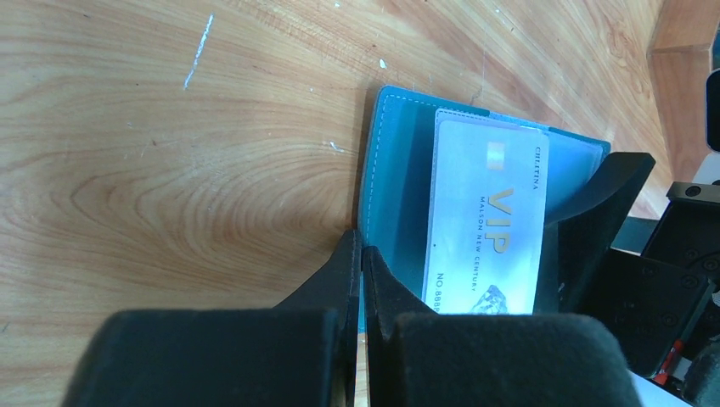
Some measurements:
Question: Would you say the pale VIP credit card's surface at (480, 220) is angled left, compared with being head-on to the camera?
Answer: No

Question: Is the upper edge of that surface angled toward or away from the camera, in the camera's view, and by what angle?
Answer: 10° toward

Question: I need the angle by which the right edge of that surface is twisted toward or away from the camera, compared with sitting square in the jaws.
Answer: 16° away

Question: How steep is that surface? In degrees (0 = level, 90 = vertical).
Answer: 26°

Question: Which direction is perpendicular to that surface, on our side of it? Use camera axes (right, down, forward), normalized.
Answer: (0.25, 0.10, -0.96)

